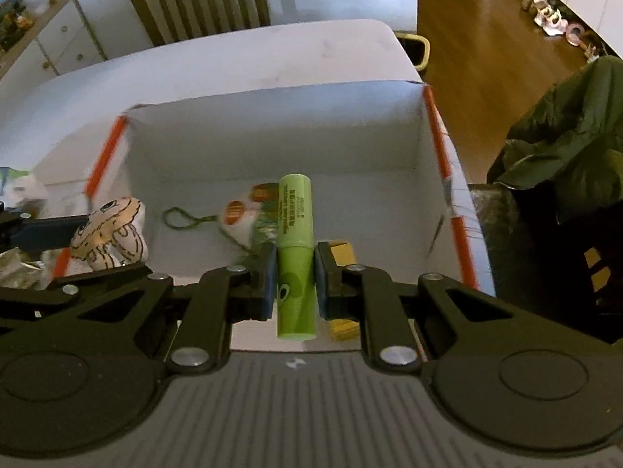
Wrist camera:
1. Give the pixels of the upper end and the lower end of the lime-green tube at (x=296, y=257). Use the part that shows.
(x=296, y=173) and (x=296, y=340)
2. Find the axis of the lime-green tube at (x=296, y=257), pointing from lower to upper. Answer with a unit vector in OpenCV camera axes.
[-0.03, -0.88, 0.47]
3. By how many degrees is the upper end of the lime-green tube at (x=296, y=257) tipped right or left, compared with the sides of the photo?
0°
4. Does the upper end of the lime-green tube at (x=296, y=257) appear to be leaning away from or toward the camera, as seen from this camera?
Away from the camera
